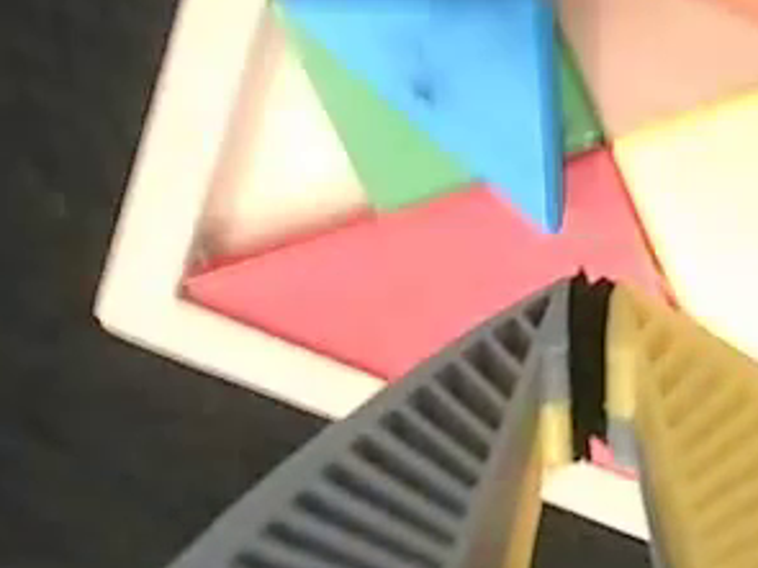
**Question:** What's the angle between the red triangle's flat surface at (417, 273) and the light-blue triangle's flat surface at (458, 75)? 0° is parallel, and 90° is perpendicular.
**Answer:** 6°

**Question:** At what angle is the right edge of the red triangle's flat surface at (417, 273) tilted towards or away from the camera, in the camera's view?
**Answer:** towards by 15°

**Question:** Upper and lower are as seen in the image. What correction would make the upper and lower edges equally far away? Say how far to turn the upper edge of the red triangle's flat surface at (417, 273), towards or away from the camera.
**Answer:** turn it away from the camera by 27°

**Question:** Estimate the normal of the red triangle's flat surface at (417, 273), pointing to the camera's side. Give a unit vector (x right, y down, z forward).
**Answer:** [-0.25, 0.45, -0.86]

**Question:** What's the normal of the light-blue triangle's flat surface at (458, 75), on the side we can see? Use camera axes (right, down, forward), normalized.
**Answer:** [-0.35, 0.44, -0.83]

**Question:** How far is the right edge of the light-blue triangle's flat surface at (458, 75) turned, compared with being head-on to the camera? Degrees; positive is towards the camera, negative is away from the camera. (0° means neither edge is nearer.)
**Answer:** 18

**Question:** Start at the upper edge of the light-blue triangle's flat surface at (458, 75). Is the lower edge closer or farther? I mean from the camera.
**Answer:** farther

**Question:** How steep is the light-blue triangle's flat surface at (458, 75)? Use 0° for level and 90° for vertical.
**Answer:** 5°

